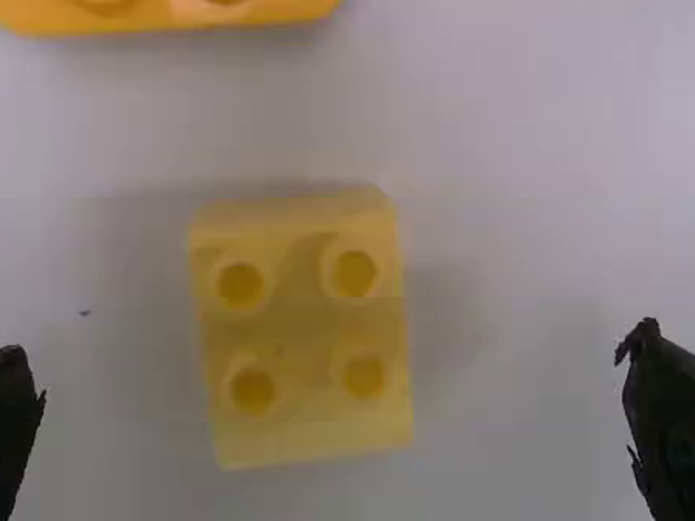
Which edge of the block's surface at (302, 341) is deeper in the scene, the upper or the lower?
the lower edge
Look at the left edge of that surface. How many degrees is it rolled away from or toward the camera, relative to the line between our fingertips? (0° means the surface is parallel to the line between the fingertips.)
4° toward the camera
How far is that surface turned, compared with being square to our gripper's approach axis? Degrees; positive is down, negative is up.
-17
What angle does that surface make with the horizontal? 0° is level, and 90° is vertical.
1°
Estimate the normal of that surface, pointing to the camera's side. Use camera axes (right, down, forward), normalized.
(0.09, 0.32, -0.94)
